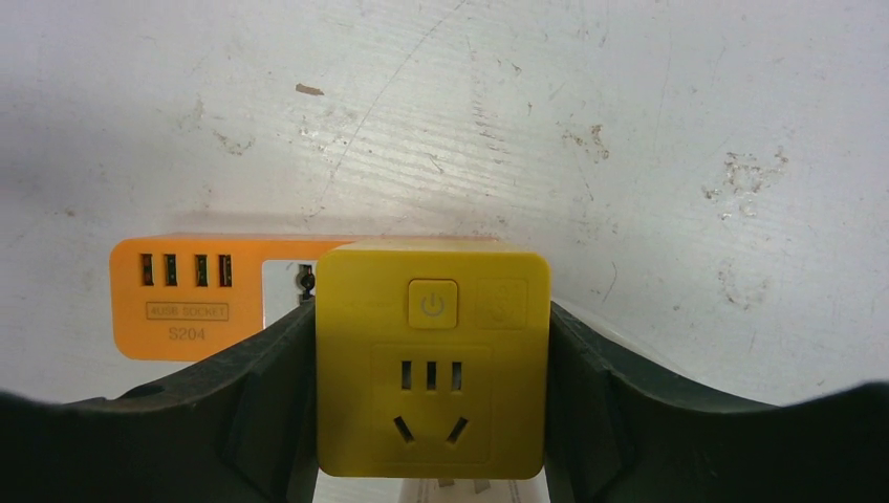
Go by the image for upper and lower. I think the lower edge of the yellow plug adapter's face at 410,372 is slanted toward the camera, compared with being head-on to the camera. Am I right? nope
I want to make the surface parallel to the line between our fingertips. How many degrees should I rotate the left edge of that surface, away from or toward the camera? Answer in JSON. {"turn": "none", "degrees": 0}
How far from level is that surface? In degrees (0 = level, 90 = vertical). 3 deg
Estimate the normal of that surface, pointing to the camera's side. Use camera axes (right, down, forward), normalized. [0.02, 0.07, -1.00]
